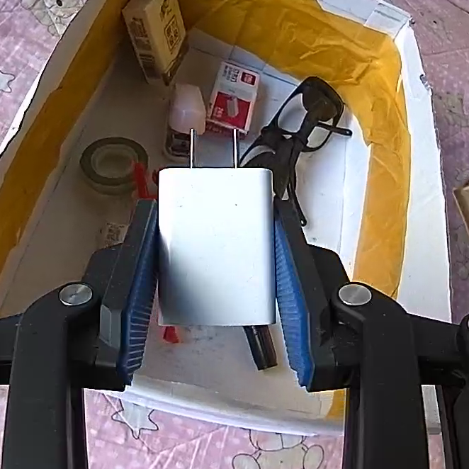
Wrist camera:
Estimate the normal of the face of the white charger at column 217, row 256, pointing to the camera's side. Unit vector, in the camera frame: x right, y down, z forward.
[0.06, 0.01, -1.00]
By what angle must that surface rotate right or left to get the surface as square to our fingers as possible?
0°
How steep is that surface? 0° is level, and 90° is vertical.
25°
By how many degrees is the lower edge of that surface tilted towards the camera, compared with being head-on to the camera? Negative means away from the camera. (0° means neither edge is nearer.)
-4
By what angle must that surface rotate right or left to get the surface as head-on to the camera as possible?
turn it left by 2°
